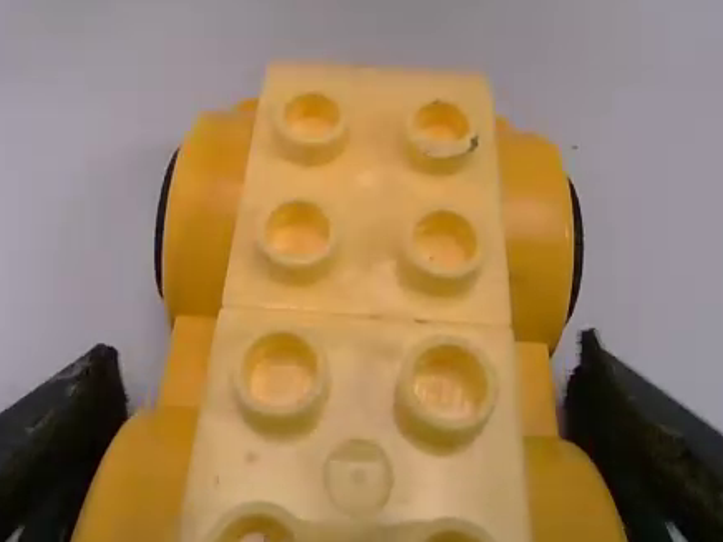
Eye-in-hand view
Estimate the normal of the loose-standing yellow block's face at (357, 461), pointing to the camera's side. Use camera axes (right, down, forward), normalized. x=0.05, y=-0.46, z=-0.89
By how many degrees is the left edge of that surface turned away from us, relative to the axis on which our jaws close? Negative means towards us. -2
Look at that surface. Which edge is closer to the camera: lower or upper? lower
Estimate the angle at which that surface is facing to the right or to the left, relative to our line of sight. right by 3 deg
